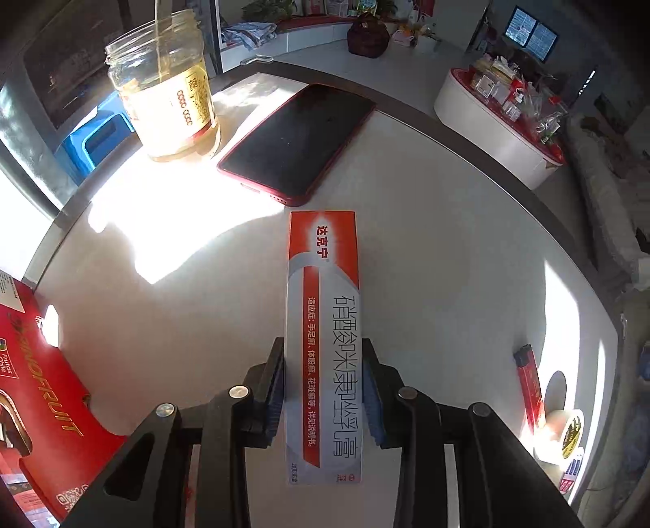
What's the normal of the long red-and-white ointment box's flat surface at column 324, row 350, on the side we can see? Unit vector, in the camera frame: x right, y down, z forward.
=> x=0.02, y=-0.35, z=-0.94
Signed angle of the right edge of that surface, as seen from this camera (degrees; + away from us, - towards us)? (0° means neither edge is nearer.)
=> 1
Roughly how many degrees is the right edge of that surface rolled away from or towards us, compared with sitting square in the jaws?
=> Towards us by 1 degree.
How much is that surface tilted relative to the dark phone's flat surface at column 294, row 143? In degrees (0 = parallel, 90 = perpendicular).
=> 6 degrees.
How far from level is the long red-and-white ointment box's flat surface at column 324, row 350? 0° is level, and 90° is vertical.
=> 6 degrees.
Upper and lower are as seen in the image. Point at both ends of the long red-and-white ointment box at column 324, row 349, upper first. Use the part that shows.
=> column 322, row 210 and column 324, row 485
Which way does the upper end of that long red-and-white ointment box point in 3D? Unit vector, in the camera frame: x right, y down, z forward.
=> x=-0.01, y=-0.94, z=0.34
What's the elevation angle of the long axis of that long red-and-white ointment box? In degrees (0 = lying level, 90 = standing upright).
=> 3 degrees.
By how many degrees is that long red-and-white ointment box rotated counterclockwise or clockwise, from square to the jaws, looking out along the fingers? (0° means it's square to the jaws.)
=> 0 degrees.
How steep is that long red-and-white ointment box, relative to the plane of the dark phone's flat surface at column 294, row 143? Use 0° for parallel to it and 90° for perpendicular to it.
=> 2 degrees.
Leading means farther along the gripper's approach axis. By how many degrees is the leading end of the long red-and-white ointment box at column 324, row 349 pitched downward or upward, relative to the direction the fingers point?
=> Upward by 58 degrees.
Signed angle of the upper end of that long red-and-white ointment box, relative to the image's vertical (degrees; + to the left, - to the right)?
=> 0
